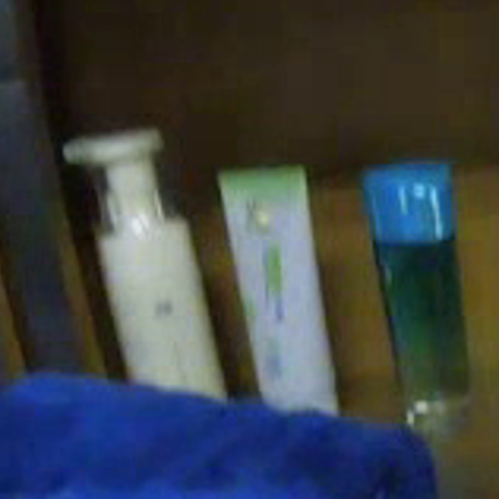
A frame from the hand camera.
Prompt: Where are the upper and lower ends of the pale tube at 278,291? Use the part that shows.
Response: 260,166 and 301,417

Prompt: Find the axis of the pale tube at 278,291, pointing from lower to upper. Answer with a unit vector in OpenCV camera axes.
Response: [-0.16, -0.98, -0.09]

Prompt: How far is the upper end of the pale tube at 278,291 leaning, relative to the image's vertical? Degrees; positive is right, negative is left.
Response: -9

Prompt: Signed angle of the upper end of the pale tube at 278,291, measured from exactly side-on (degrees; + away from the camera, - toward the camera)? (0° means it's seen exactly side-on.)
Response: -8

